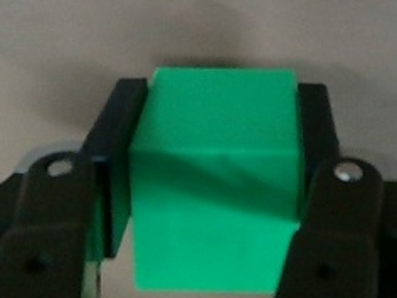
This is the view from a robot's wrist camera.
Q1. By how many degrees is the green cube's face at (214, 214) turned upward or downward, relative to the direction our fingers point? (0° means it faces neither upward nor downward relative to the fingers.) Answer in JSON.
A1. {"direction": "down", "degrees": 5}

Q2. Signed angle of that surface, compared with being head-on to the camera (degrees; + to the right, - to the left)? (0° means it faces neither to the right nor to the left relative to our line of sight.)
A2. -8

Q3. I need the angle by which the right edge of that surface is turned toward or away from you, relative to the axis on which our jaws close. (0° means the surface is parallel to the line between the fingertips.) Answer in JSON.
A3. {"direction": "toward", "degrees": 3}

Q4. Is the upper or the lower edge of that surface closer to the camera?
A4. The upper edge

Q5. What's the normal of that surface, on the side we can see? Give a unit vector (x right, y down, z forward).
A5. (-0.14, 0.52, -0.84)

